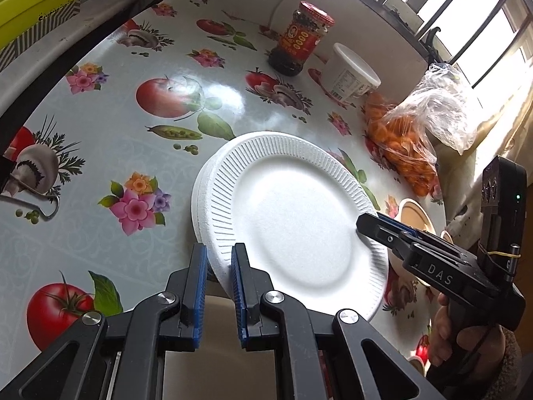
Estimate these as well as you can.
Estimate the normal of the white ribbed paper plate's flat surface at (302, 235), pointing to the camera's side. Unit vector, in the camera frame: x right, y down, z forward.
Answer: [0.48, -0.39, -0.78]
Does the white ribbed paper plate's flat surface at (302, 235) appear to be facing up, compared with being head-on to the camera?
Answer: Yes
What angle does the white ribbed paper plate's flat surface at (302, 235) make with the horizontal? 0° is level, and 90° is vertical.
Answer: 1°
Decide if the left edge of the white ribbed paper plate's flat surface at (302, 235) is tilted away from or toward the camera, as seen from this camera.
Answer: Toward
